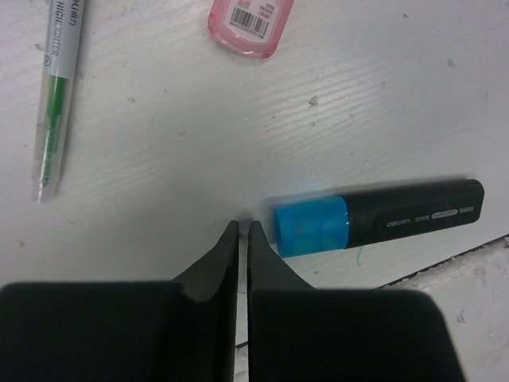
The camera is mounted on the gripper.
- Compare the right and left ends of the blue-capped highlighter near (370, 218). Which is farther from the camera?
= the right end
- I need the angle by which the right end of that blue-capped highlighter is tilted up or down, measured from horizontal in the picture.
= 10 degrees up
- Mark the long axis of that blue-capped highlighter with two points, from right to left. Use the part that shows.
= (485, 197) and (275, 235)
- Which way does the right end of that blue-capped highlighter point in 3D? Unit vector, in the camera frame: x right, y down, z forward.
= (0.98, -0.16, 0.10)
